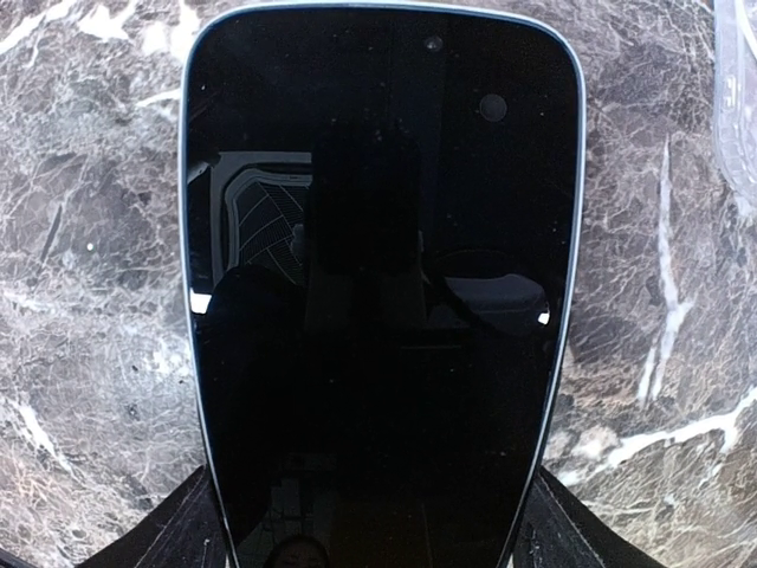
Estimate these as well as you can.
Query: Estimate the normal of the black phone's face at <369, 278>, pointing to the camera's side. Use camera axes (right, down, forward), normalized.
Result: [0.02, 0.15, -0.99]
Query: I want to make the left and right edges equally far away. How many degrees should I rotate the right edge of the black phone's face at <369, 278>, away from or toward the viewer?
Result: 0°
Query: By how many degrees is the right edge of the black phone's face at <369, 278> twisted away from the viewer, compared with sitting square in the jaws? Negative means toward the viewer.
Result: 0
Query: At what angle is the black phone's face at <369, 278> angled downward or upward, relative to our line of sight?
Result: 8° downward
